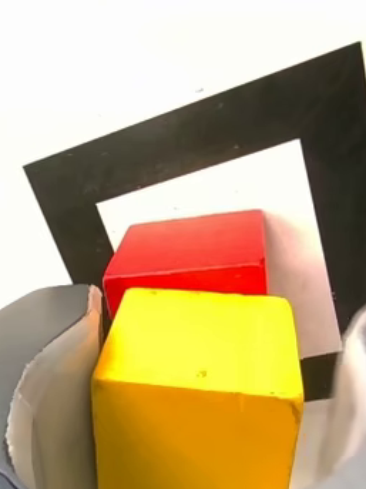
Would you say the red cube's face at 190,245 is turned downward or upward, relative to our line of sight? Upward.
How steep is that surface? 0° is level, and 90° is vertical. 90 deg.
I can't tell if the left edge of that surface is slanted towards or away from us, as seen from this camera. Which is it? Away from us.
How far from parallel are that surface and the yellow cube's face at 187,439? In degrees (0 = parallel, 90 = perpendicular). 85 deg.
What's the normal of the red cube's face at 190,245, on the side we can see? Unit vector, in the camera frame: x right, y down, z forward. [-0.13, -0.92, -0.36]
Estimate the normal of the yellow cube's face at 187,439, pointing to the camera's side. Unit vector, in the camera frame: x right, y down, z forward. [-0.08, 0.30, -0.95]
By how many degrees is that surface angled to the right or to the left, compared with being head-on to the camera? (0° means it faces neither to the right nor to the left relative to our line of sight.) 6 deg to the left.
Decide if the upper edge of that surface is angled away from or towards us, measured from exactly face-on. Towards us.
